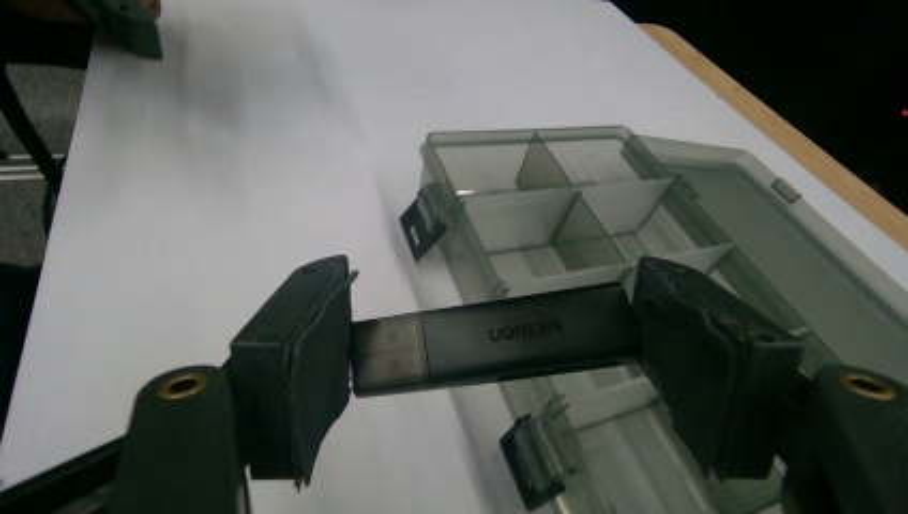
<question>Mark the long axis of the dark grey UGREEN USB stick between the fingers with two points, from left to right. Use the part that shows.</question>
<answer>(350, 363) and (636, 323)</answer>
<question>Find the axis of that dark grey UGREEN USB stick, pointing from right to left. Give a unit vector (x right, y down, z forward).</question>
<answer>x=-0.99, y=0.13, z=-0.02</answer>
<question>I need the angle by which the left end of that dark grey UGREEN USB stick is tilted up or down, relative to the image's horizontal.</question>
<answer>8° down.</answer>
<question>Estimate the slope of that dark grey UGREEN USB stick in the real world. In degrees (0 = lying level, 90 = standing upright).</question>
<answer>15°.</answer>
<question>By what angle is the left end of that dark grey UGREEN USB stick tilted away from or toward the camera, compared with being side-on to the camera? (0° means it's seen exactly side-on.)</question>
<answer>5° toward the camera.</answer>
